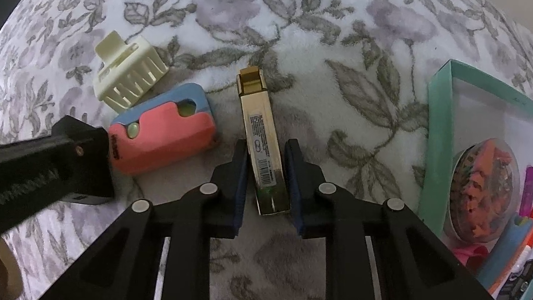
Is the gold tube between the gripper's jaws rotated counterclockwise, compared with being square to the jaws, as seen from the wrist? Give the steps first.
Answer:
Ends: upper (248, 67); lower (276, 213)
Axis, lower to upper (right, down, forward): (-0.19, -0.97, 0.15)
Fingers: (-0.01, -0.51, 0.86)
Result: Yes
